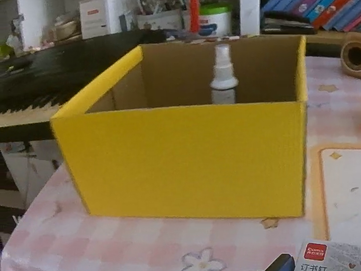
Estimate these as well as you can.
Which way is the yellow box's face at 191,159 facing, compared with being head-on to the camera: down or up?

Down.

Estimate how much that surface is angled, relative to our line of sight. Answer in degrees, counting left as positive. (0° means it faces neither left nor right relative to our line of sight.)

18

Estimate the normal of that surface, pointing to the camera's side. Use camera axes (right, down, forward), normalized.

(-0.29, 0.52, -0.81)

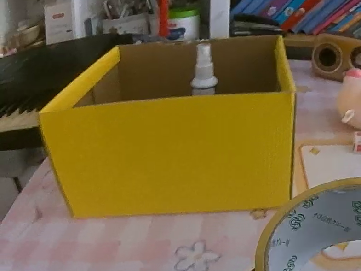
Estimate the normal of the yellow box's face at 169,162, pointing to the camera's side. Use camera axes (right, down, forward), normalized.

(-0.17, 0.48, -0.86)

